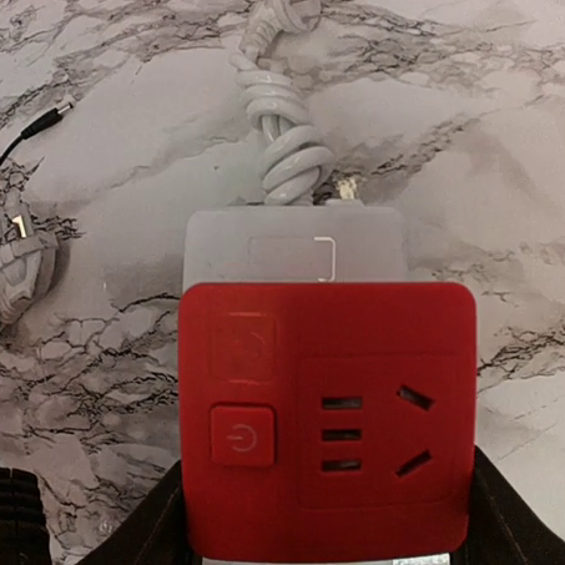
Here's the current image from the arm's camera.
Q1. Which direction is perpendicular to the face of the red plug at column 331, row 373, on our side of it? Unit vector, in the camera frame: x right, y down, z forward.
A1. [-0.04, -0.12, -0.99]

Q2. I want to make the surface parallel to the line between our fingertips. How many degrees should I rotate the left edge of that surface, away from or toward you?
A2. turn it away from me by 2°

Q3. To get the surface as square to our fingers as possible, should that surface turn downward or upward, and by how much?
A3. turn it downward by 35°

